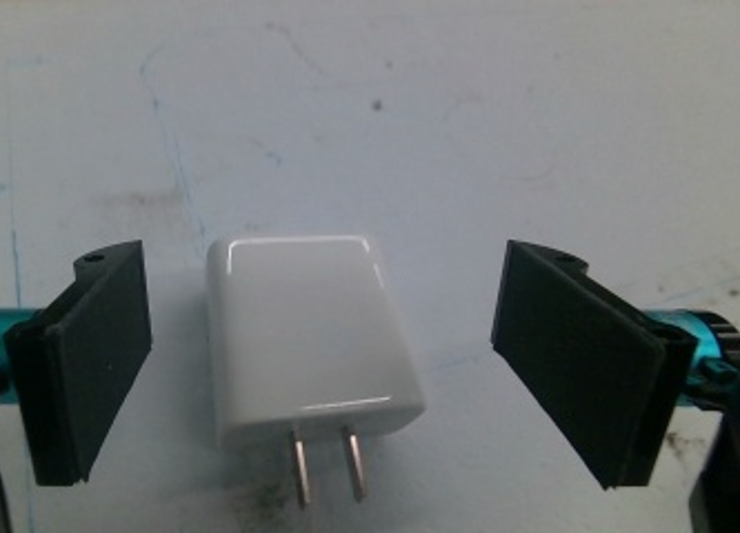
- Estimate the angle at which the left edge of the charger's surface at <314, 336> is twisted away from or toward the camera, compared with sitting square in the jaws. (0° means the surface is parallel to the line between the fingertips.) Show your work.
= Normal (right, down, forward): (0.28, -0.56, -0.78)
Line between the fingertips: (0.98, 0.00, 0.18)
Result: 7° toward the camera
